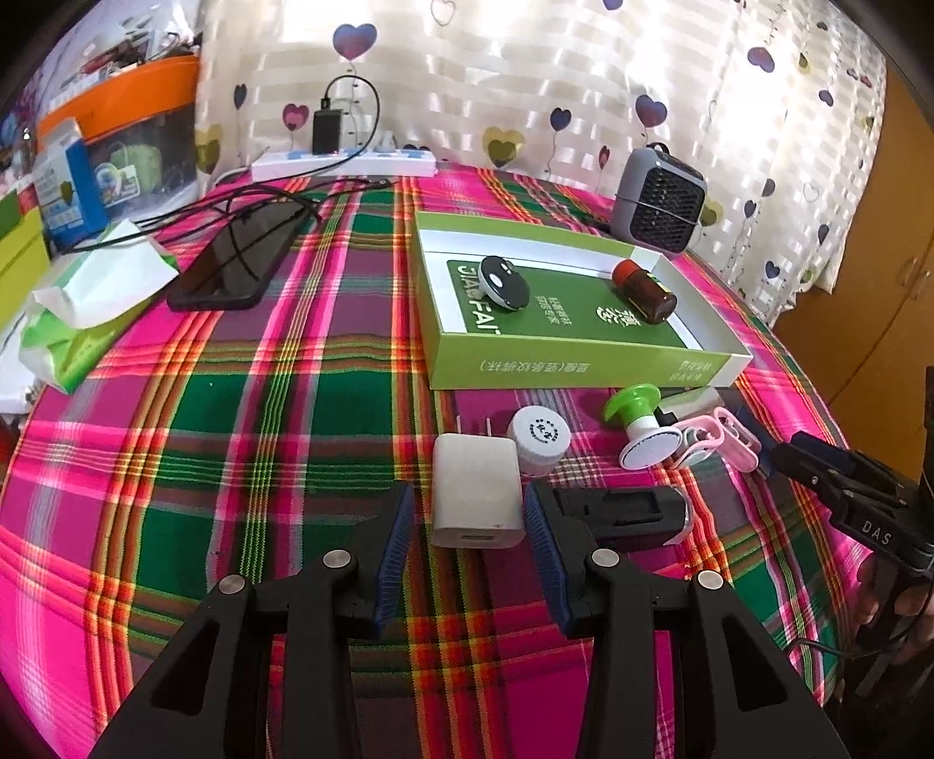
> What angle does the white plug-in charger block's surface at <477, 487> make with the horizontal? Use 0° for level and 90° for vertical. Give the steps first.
Normal (right, down, forward): [0.17, -0.69, -0.70]
Up: [0.19, -0.68, -0.71]
Result: 1°
